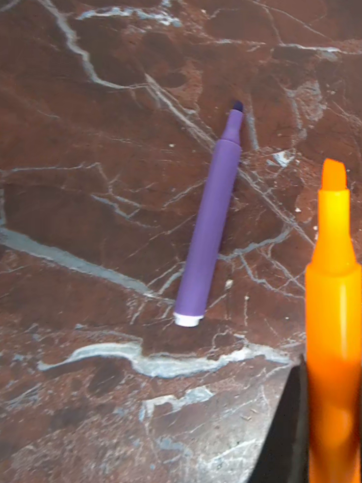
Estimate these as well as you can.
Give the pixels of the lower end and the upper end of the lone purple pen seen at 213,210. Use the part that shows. 185,326 and 239,102
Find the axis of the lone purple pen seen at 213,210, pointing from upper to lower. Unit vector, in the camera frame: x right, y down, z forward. x=-0.22, y=0.98, z=0.01
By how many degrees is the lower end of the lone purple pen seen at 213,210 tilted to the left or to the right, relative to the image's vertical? to the left by 13 degrees
